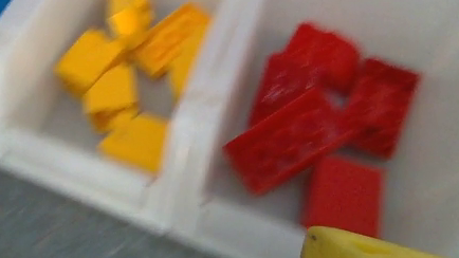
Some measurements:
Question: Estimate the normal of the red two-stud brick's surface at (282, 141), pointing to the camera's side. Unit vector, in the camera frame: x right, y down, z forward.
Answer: x=-0.12, y=-0.23, z=-0.96

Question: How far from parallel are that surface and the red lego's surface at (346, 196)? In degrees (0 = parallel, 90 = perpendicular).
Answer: 15 deg

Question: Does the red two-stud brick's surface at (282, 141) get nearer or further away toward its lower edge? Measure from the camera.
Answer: nearer

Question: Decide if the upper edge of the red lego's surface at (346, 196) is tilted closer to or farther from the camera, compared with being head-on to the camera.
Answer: farther

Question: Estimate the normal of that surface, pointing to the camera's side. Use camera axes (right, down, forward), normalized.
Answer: x=0.04, y=-0.43, z=-0.90

